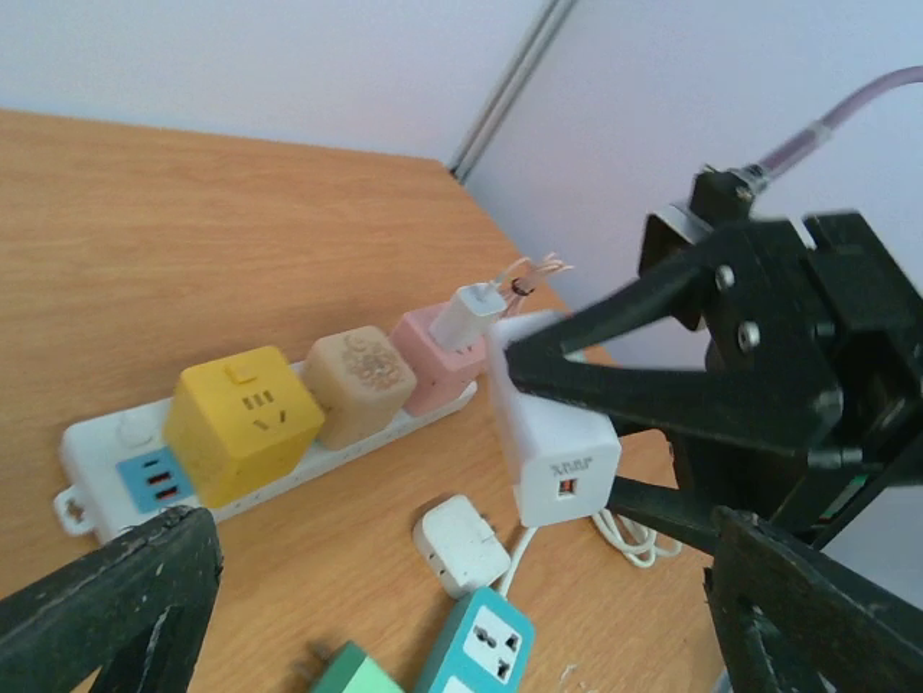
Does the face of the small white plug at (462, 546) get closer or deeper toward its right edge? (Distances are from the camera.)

Deeper

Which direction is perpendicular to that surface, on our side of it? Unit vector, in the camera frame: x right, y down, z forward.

(0.51, -0.65, -0.56)

